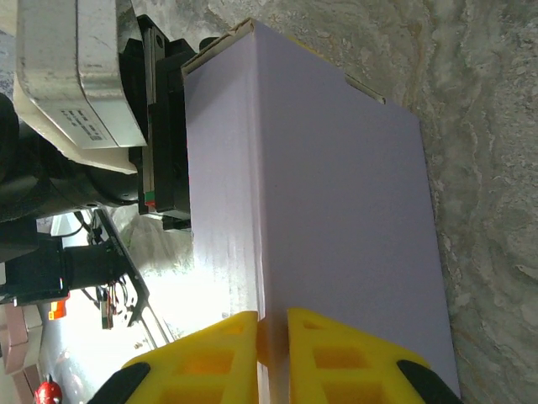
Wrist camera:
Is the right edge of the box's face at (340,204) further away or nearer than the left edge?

Further away.

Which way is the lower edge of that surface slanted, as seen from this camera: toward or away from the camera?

Toward.

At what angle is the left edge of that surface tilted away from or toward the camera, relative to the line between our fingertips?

44 degrees toward.

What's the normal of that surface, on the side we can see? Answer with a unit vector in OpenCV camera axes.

[0.69, -0.14, -0.71]

